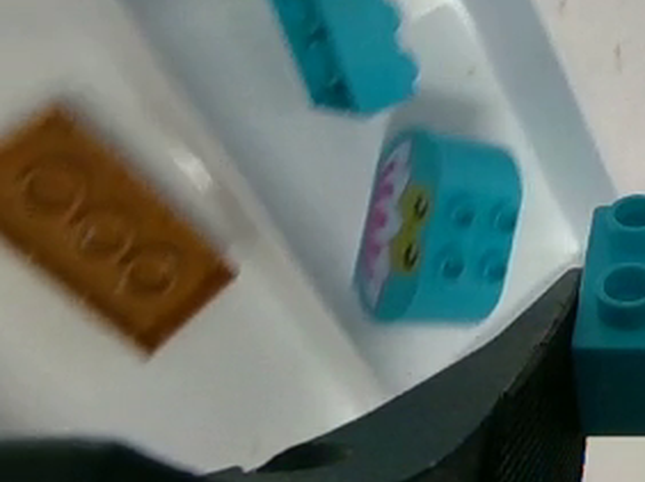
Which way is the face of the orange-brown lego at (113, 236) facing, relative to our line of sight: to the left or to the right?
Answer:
to the right
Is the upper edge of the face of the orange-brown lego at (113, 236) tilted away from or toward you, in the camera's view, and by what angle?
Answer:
toward me by 15 deg
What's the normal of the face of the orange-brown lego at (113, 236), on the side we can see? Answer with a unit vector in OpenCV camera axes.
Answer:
(0.37, 0.26, -0.89)
